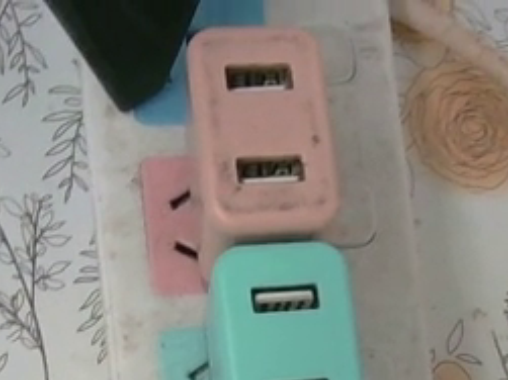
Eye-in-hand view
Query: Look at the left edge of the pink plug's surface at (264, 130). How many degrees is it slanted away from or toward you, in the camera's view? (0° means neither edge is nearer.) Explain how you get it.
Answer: Normal (right, down, forward): x=0.07, y=-0.38, z=-0.92
Result: Toward by 6 degrees.
